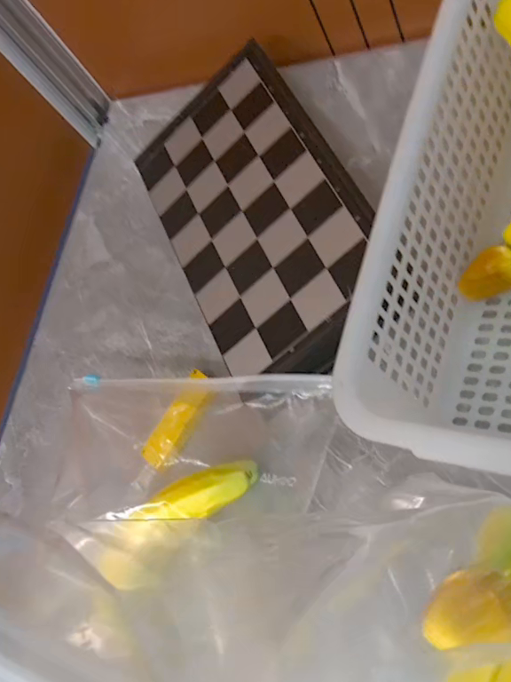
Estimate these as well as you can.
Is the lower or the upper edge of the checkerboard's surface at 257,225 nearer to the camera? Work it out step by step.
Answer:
Normal (right, down, forward): (-0.50, -0.44, -0.74)
Result: lower
